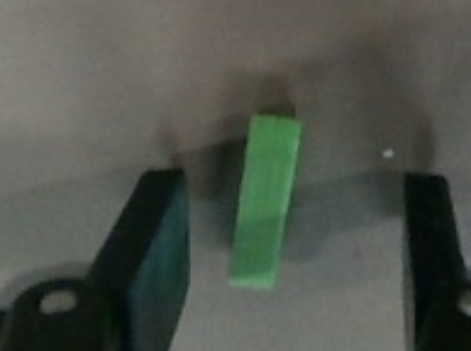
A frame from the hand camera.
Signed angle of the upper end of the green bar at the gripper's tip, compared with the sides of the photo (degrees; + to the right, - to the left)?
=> 8
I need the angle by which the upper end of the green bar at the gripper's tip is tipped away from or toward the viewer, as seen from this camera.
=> Toward by 30°.
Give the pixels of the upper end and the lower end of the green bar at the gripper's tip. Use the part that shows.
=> x=277, y=116 and x=252, y=288
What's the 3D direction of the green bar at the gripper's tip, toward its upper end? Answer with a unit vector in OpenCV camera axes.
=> [0.11, -0.87, -0.48]
